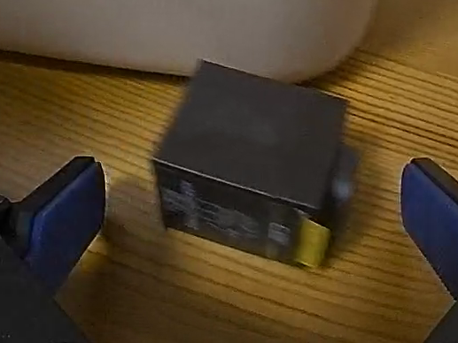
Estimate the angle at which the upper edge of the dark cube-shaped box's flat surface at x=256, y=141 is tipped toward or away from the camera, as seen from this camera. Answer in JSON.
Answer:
{"direction": "away", "degrees": 39}
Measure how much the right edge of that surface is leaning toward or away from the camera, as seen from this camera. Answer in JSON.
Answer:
{"direction": "toward", "degrees": 4}
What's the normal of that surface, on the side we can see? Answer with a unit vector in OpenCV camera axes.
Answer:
x=-0.09, y=-0.60, z=-0.80
